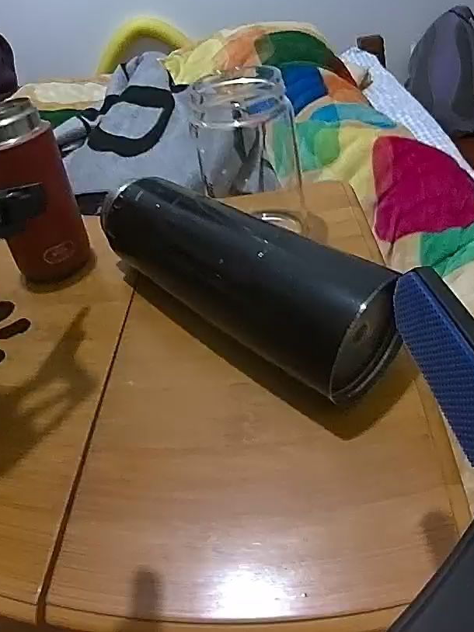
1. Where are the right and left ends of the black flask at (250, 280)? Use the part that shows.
(394, 360) and (108, 193)
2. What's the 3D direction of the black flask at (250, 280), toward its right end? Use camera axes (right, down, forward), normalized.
x=0.65, y=0.45, z=-0.61
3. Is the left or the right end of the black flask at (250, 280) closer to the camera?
right
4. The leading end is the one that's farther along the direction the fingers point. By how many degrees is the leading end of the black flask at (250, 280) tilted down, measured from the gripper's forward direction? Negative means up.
2
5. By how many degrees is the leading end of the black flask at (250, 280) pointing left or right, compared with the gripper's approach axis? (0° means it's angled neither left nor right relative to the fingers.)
35 deg left
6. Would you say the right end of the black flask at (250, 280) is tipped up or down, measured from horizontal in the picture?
down
